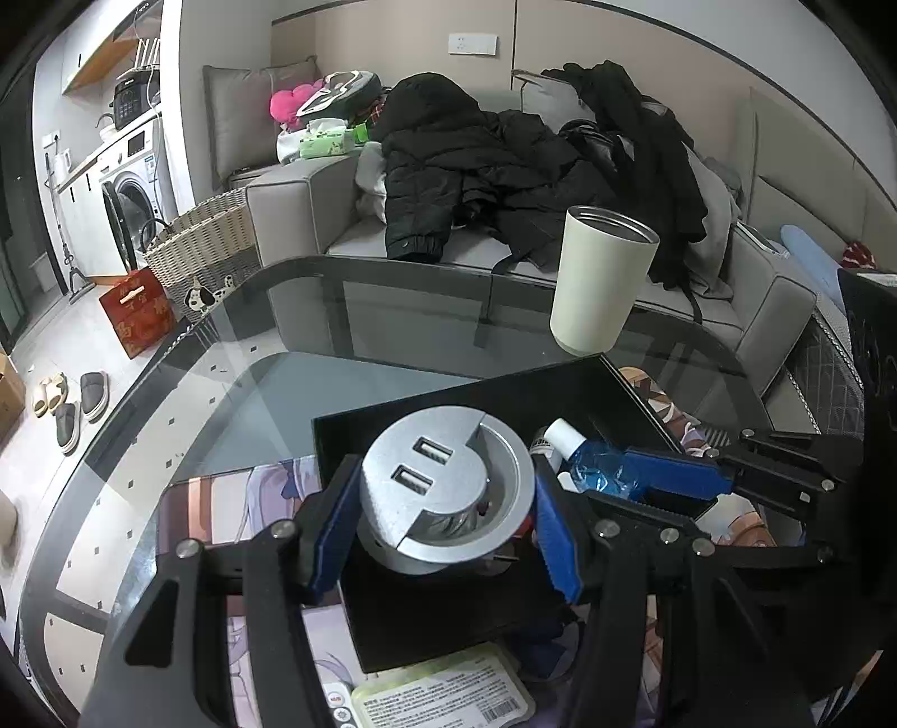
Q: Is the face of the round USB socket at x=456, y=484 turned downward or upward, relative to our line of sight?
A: up
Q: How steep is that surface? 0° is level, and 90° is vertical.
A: 11°
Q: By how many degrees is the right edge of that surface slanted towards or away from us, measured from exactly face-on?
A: towards by 2°
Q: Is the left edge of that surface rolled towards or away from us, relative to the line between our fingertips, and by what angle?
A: away by 4°
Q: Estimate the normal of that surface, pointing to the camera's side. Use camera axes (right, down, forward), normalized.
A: x=-0.05, y=-0.66, z=-0.75
